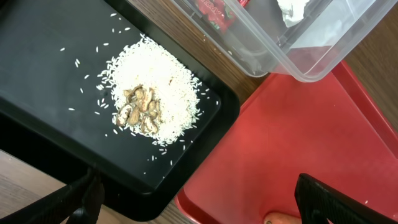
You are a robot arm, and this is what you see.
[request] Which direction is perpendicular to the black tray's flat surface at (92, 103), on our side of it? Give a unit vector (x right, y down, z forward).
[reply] (0.18, 0.18, -0.97)
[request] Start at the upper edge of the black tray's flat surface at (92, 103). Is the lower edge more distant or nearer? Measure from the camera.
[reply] more distant
